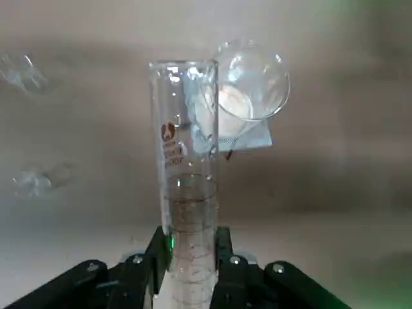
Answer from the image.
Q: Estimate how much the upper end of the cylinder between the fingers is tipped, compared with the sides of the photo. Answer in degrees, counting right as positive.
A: -5
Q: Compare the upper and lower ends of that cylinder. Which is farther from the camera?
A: Lower
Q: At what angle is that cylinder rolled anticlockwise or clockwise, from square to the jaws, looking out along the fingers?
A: 3° anticlockwise
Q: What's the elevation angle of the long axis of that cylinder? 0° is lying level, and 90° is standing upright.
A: 23°
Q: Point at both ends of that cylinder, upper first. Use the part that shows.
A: x=177, y=60 and x=198, y=308
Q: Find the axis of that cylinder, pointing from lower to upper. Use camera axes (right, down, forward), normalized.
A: [-0.06, -0.97, -0.24]
